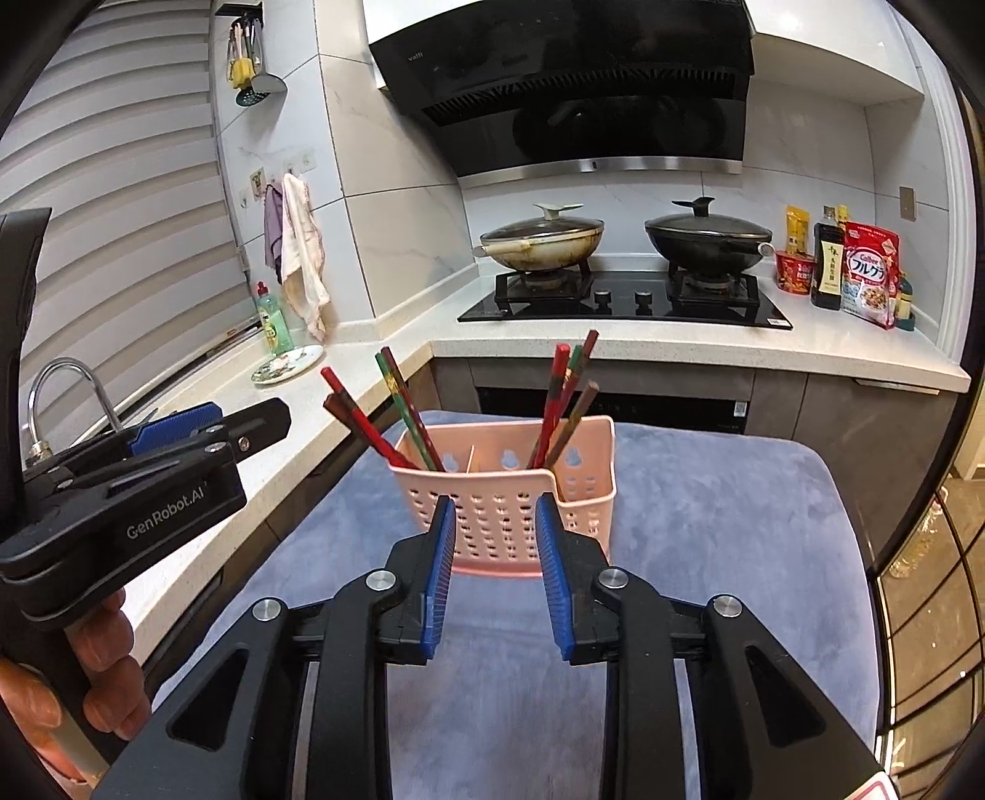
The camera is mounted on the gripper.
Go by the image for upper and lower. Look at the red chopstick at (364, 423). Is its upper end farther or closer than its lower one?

closer

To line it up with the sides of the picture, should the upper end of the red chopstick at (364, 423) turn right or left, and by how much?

turn it right by 39 degrees

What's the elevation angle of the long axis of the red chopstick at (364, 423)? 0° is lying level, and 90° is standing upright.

75 degrees

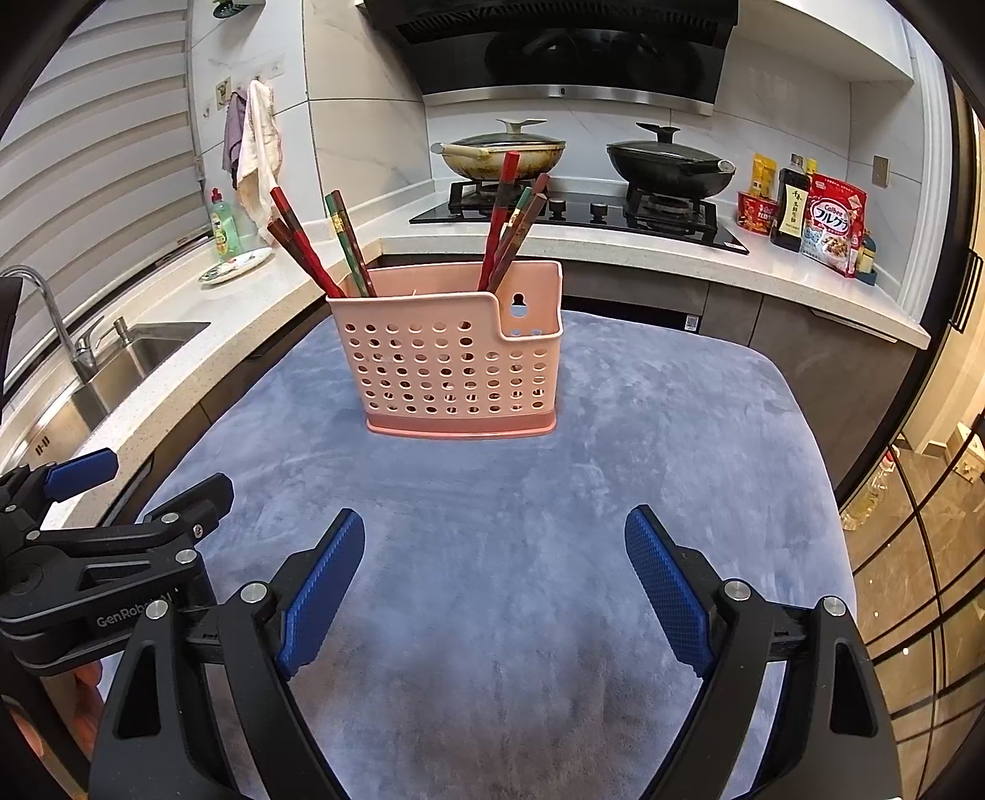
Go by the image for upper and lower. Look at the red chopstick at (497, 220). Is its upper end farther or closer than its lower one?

closer

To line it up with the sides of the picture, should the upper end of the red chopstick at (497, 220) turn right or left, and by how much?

turn it left by 13 degrees

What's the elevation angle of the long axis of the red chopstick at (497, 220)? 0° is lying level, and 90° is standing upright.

74 degrees

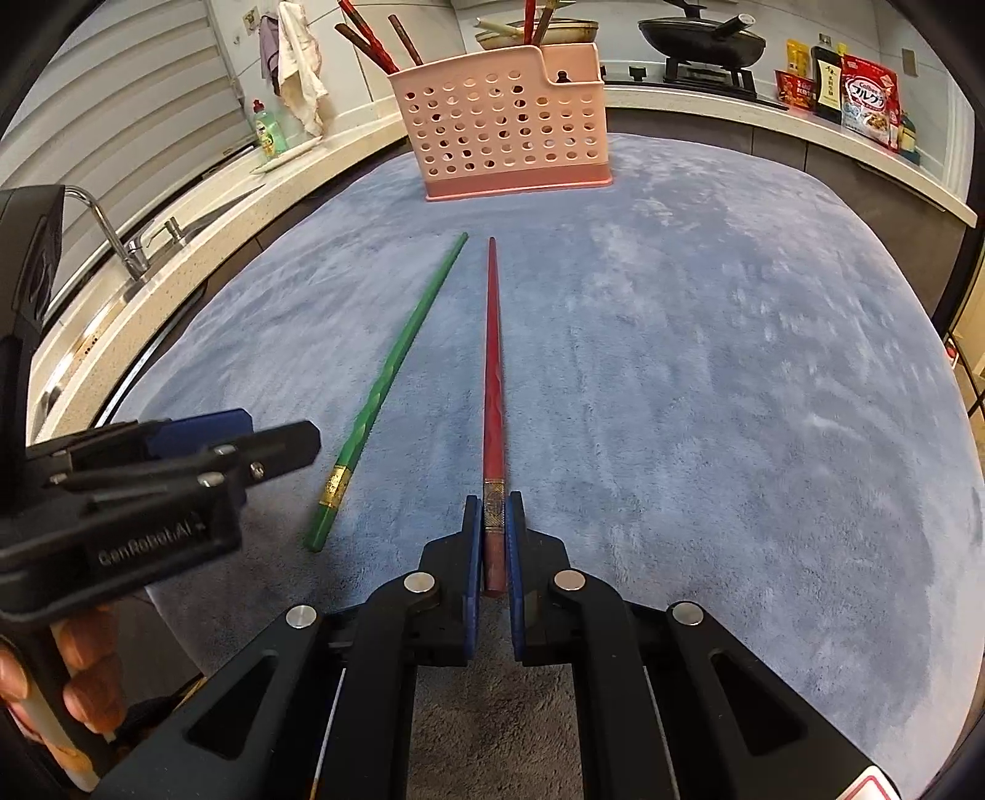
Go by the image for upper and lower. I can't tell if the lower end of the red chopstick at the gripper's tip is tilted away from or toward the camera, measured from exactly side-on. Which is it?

toward

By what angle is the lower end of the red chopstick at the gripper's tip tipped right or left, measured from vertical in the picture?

0 degrees

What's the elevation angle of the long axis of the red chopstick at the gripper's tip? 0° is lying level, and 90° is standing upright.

5 degrees

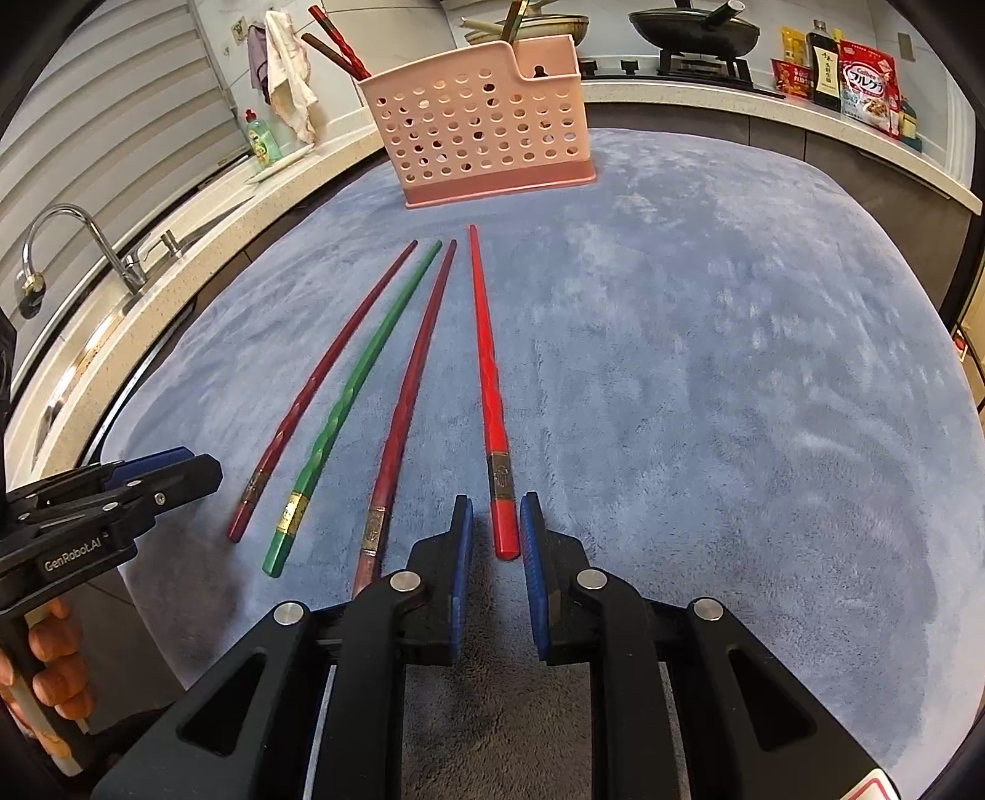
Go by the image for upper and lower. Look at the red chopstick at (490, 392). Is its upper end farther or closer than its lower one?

farther

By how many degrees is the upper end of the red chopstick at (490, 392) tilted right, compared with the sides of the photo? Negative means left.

-6

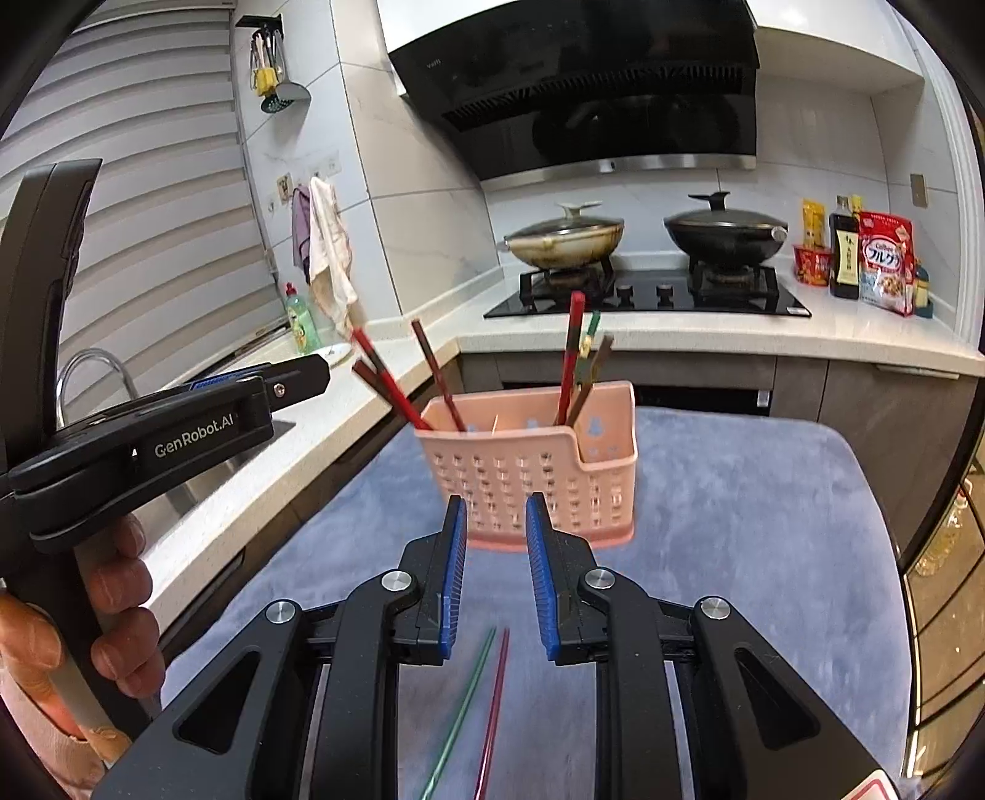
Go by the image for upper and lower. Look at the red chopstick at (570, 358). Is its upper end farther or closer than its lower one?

closer

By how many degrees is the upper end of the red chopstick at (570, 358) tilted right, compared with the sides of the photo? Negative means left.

8

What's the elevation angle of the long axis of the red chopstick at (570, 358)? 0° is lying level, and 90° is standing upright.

74 degrees

